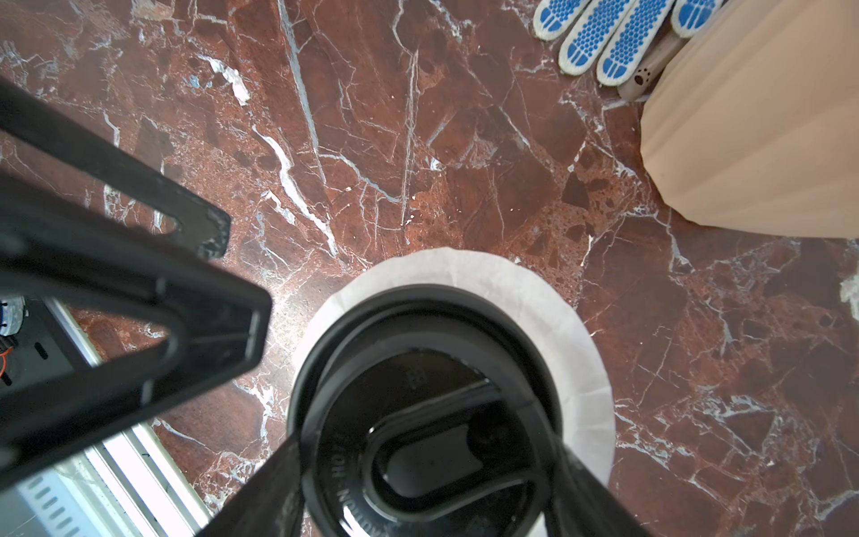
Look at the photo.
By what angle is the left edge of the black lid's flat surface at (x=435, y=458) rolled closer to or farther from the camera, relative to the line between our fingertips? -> 2° farther
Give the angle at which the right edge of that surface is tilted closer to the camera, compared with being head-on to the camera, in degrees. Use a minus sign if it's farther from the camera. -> -1
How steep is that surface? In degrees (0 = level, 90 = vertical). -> 2°
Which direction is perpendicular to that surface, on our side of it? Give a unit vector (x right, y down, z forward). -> x=0.00, y=0.05, z=-1.00
